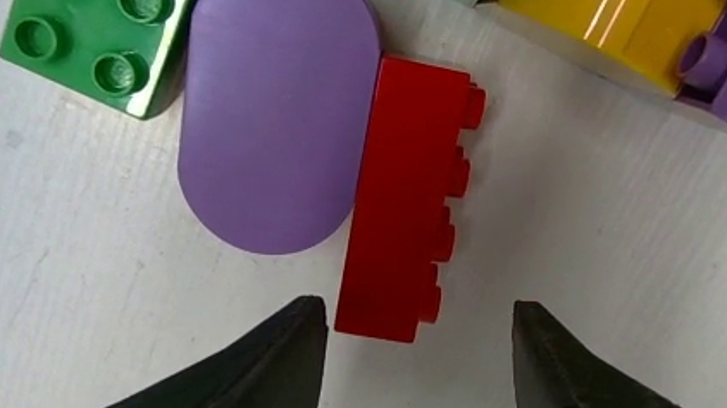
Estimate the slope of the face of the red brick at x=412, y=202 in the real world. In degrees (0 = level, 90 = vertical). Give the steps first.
Normal (right, down, forward): (-0.07, 0.25, -0.97)
Up: (-0.04, 0.26, -0.96)
Result: 1 degree
